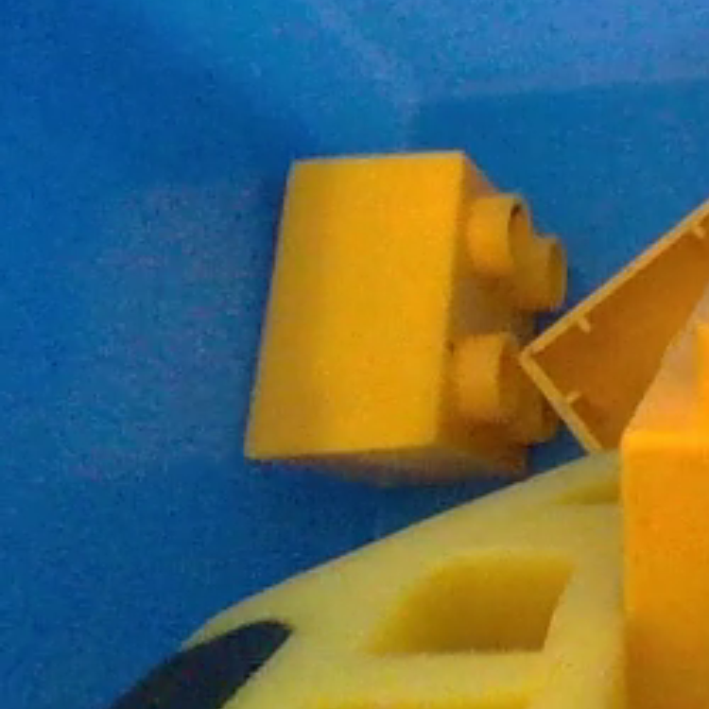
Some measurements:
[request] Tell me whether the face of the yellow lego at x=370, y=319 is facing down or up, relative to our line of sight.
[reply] up
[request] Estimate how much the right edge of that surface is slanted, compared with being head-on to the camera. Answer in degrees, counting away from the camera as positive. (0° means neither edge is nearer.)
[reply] -24
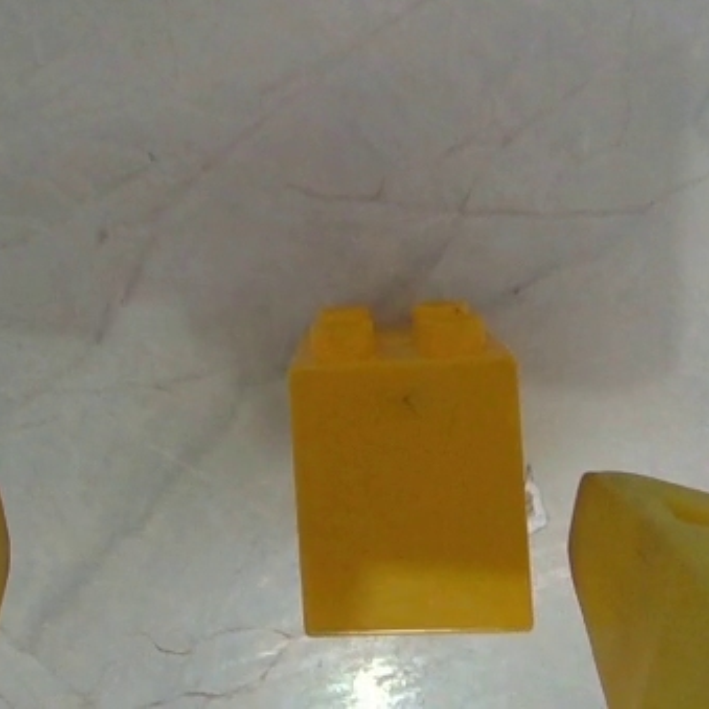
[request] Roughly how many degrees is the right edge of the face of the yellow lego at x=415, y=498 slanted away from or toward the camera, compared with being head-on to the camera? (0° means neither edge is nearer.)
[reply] away from the camera by 5 degrees
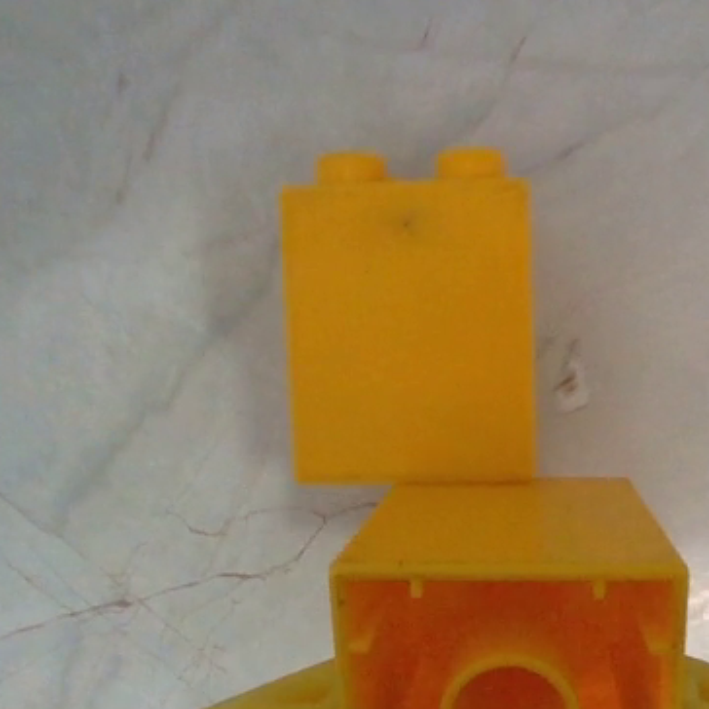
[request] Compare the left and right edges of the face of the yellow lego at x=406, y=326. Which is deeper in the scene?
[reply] the left edge
